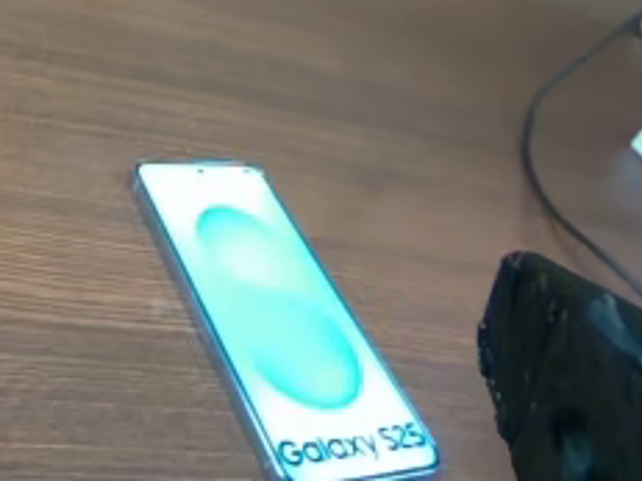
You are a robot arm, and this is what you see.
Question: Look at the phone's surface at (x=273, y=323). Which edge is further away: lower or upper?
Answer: The upper edge.

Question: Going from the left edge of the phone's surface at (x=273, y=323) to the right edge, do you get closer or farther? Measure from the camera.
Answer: Farther.

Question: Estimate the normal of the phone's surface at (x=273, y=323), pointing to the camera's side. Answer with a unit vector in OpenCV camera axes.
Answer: x=0.46, y=-0.66, z=-0.60

